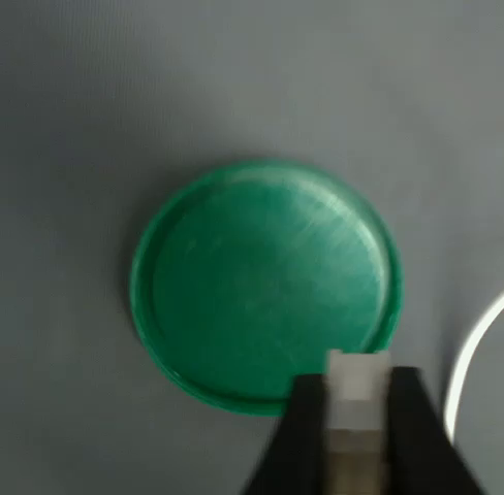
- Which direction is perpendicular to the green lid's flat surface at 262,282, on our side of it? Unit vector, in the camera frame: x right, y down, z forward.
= [-0.03, 0.26, -0.96]
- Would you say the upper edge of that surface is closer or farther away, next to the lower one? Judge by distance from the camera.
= Closer.
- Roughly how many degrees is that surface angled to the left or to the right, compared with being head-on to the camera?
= Left by 1 deg.
